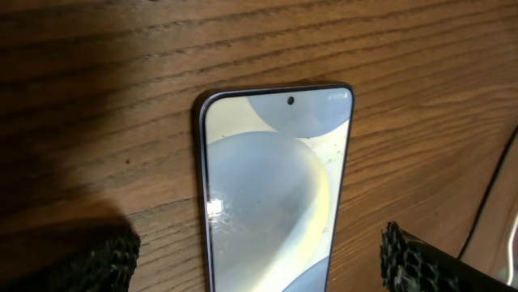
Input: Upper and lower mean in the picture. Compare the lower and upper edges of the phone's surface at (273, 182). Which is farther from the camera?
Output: The lower edge
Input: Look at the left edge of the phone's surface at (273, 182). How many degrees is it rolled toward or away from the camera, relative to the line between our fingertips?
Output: Toward the camera by 29 degrees
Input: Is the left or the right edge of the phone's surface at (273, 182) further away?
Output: The right edge
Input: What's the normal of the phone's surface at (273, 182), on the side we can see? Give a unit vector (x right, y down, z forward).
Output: x=0.47, y=0.32, z=-0.82
